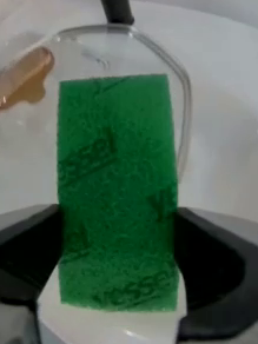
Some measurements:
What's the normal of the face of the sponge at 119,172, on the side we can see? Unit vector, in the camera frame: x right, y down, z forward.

(0.02, 0.08, -1.00)

